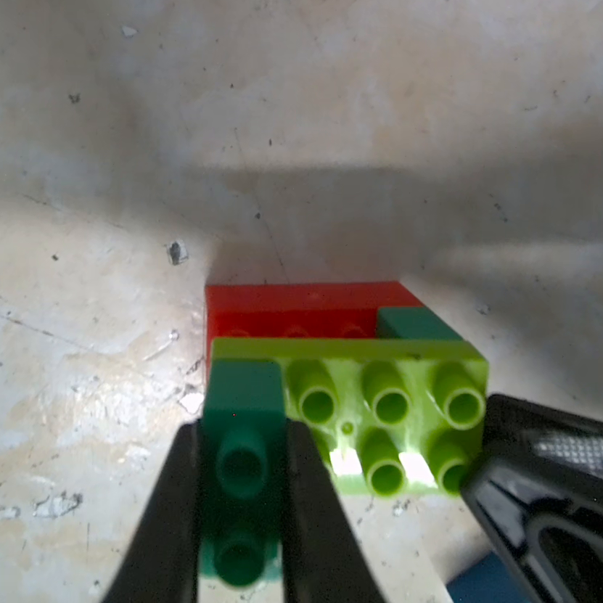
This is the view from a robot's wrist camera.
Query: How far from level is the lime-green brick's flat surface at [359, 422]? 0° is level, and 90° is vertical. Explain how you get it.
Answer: Normal (right, down, forward): (0.13, 0.35, -0.93)
Up: (0.22, 0.37, -0.90)
Result: 6 degrees
